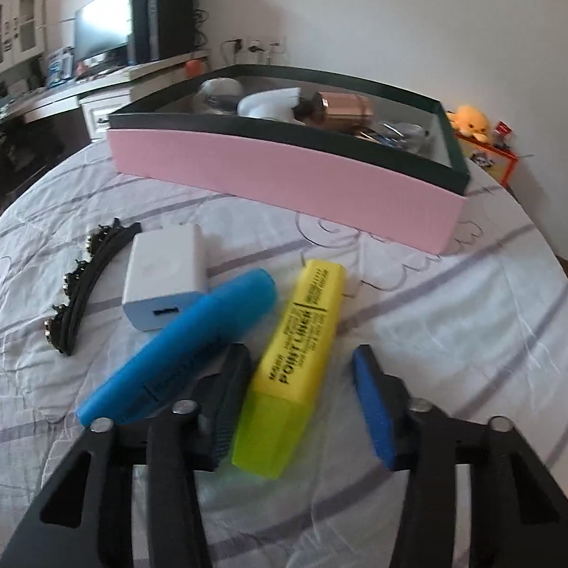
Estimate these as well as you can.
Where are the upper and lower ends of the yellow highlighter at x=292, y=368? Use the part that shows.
x=327, y=260 and x=255, y=475

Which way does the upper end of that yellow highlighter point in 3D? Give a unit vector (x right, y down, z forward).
[0.31, -0.72, 0.62]

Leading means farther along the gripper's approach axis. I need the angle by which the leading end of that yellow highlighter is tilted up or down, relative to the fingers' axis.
Up by 33 degrees

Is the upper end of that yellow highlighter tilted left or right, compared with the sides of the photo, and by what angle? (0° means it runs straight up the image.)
Right by 18 degrees

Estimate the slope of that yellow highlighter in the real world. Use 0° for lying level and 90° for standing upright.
1 degree

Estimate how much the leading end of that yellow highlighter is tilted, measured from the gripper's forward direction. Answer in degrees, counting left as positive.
-19

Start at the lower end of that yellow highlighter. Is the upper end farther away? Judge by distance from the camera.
Yes

